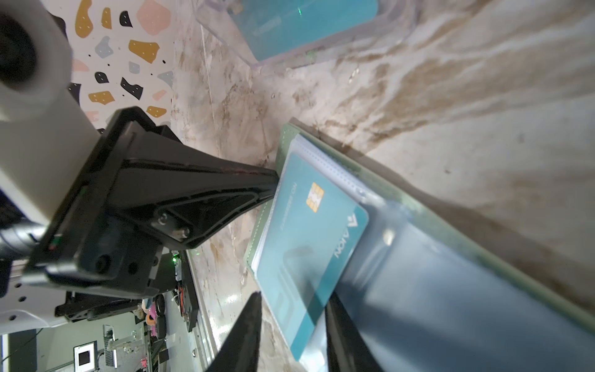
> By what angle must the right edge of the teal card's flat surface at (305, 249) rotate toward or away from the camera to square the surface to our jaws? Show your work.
Normal (right, down, forward): (-0.77, -0.03, -0.64)
Line between the fingertips: (1.00, 0.00, 0.03)
Result: Turn it 52° away from the camera
